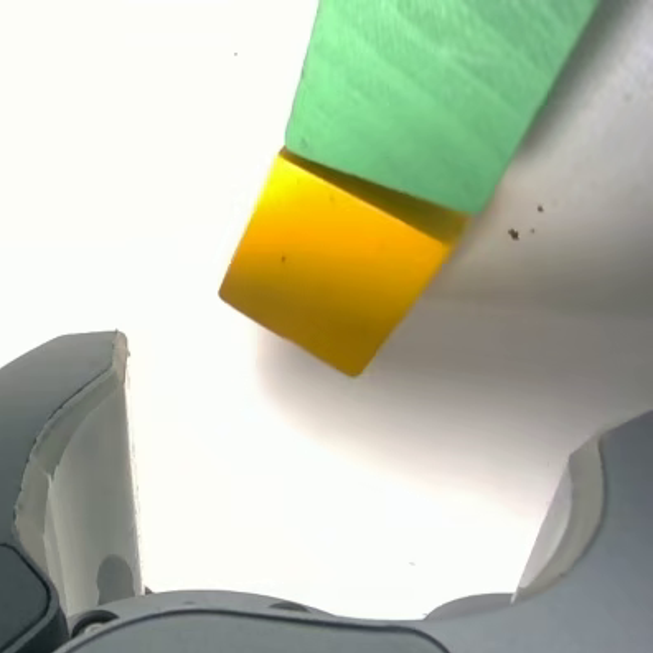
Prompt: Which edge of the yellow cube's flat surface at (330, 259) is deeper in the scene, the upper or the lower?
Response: lower

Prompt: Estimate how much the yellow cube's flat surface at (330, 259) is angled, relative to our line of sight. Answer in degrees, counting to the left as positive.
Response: 20

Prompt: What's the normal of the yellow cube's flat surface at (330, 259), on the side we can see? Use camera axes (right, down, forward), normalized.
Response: x=-0.32, y=0.52, z=-0.79

